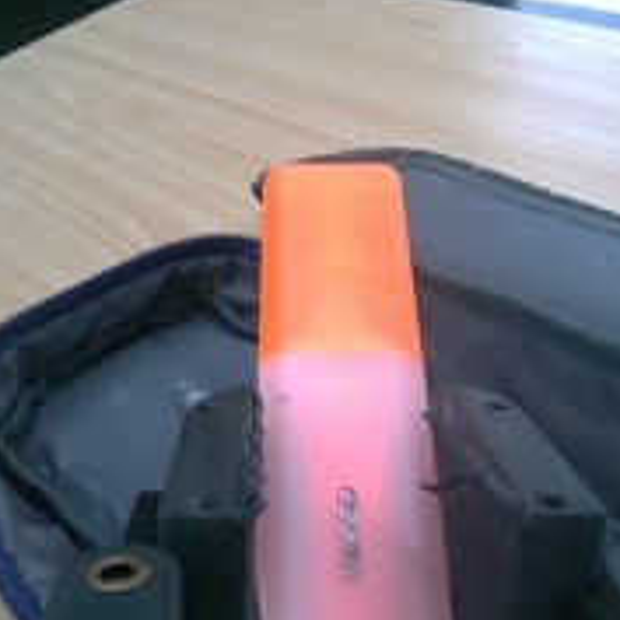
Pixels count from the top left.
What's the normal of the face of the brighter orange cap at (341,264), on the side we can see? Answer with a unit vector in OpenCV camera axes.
(0.03, -0.58, -0.81)
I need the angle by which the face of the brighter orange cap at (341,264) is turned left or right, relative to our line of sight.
5 degrees right.
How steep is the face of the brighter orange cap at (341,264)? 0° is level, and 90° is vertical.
16 degrees.
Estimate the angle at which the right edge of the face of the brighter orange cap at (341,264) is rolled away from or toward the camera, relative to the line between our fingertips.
0 degrees.
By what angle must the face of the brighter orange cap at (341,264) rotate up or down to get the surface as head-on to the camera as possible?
Turn it 39 degrees down.
